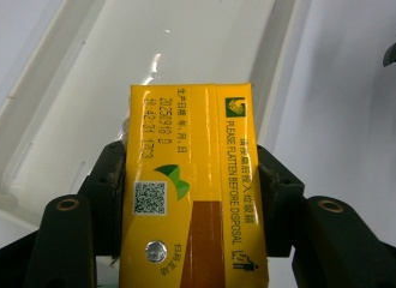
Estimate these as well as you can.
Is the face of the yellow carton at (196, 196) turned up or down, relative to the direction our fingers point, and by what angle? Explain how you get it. Normal (right, down, forward): (0.12, -0.33, -0.94)
Fingers: (-0.14, -0.30, 0.94)
Result: up by 37°
